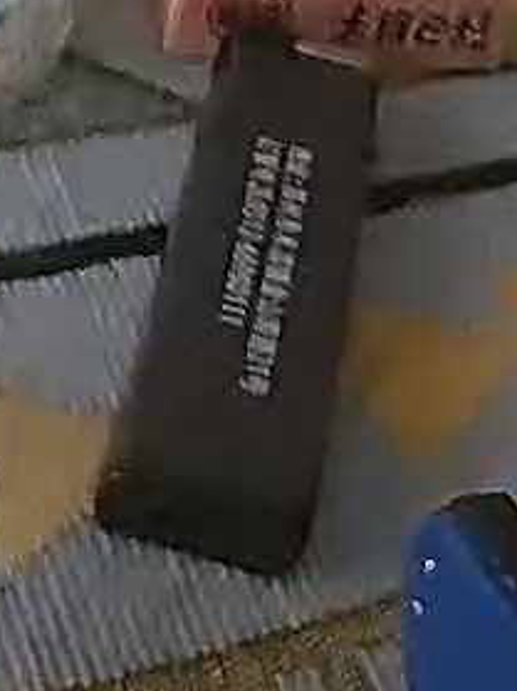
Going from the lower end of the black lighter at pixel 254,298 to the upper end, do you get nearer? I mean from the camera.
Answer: no
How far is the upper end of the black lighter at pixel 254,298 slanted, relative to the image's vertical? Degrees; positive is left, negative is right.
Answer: -13
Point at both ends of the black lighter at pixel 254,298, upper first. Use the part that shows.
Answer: 310,30 and 189,563
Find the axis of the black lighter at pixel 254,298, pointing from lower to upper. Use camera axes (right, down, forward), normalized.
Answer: (0.16, -0.75, 0.64)
